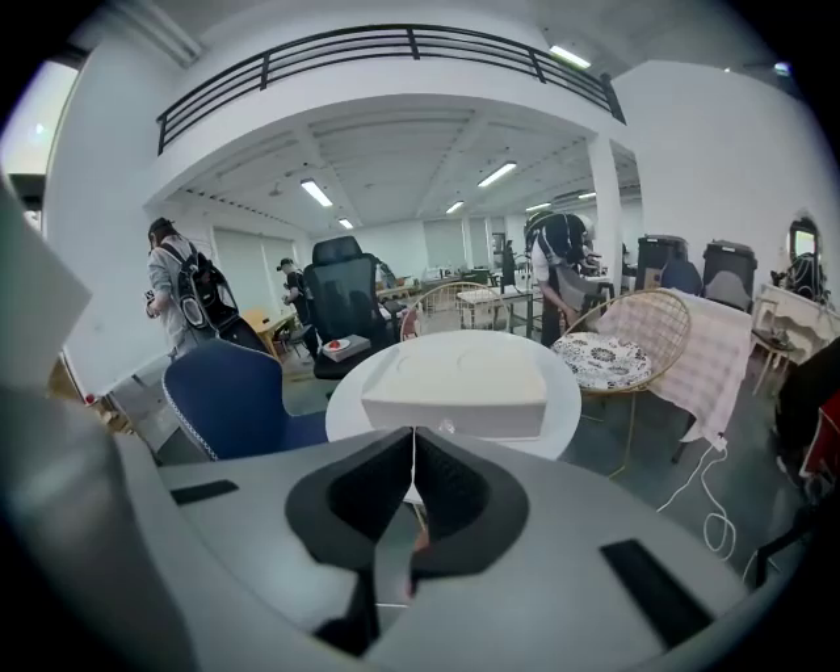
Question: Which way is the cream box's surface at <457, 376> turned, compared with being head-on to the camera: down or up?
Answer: Up

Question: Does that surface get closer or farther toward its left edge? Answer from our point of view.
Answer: Farther

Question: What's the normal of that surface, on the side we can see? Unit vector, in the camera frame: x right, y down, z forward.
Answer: x=-0.20, y=-0.90, z=-0.39

